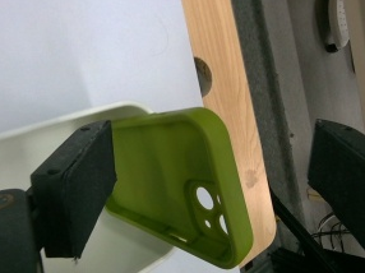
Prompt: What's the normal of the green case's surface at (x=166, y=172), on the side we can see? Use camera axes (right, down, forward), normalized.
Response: x=-0.74, y=0.33, z=-0.59

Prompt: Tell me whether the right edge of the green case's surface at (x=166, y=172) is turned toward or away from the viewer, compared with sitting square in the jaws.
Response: Toward the viewer

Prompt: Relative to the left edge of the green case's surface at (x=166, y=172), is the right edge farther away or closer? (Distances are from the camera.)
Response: Closer

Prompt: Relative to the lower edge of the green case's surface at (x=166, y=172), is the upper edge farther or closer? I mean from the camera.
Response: Closer

